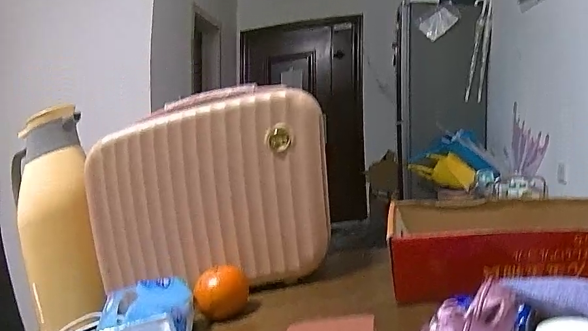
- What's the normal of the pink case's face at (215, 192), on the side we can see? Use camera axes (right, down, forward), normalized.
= [-0.06, 0.05, -1.00]
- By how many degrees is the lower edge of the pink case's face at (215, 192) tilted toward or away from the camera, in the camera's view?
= 6° away
